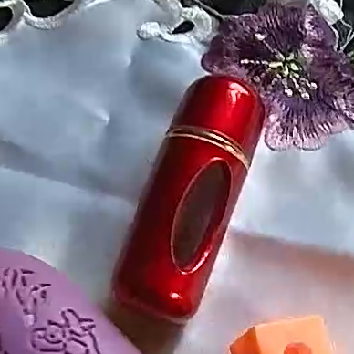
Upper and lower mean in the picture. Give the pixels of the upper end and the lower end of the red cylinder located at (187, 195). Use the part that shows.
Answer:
(233, 79) and (145, 312)
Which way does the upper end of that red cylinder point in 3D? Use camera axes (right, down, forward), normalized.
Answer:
(0.34, -0.88, 0.32)
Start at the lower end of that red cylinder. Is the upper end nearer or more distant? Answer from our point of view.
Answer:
more distant
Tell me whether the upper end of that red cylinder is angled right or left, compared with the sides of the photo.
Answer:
right
